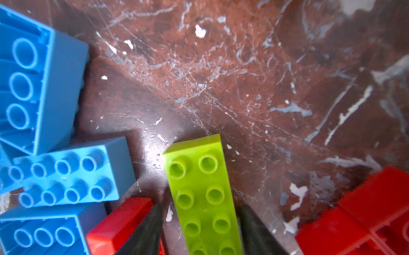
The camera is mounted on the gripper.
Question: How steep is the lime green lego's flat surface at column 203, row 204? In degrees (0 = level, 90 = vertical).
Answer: 2 degrees

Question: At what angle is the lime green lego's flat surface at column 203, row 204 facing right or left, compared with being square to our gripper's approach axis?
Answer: left by 5 degrees

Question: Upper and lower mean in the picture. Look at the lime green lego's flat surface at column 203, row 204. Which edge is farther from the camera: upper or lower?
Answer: the lower edge

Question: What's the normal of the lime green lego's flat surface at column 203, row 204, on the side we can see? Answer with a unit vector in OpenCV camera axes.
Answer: [-0.04, 0.17, -0.99]

